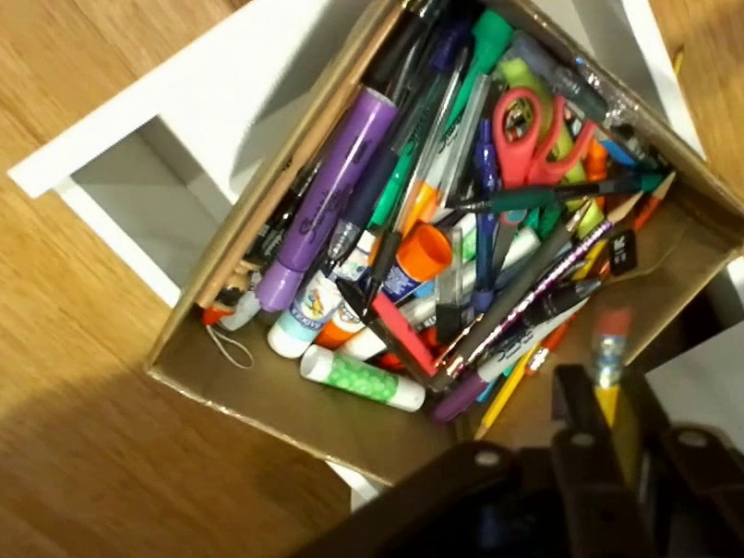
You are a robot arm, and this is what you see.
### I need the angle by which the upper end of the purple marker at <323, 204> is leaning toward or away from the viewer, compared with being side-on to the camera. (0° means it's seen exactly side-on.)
Toward by 20°

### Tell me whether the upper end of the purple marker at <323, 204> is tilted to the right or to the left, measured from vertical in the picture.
Right

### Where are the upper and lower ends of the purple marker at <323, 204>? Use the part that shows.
<382, 95> and <266, 310>

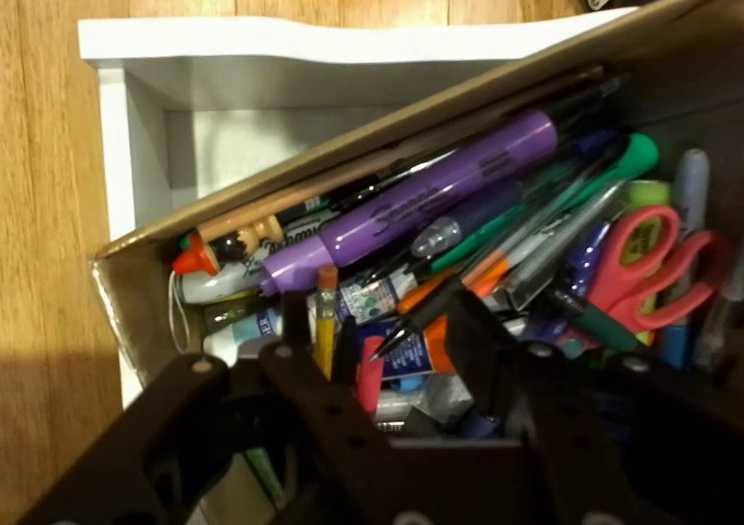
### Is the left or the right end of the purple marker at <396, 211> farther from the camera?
Right

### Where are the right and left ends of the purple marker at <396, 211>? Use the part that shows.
<553, 122> and <260, 288>

